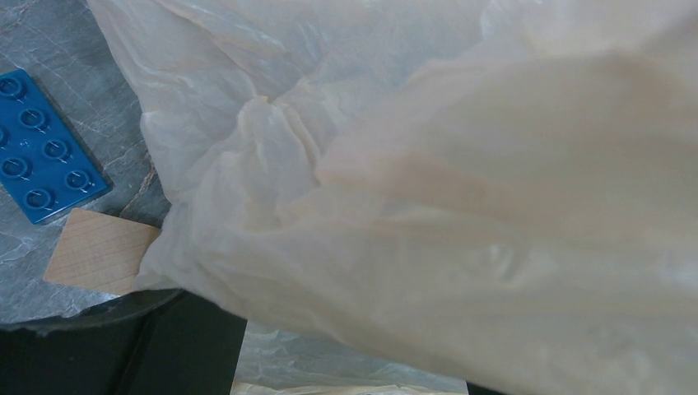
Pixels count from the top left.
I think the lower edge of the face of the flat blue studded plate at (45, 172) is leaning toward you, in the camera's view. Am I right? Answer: yes
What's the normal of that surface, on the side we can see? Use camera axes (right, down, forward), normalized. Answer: [0.35, -0.20, -0.91]
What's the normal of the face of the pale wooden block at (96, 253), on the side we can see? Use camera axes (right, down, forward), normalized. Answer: [0.29, -0.12, -0.95]
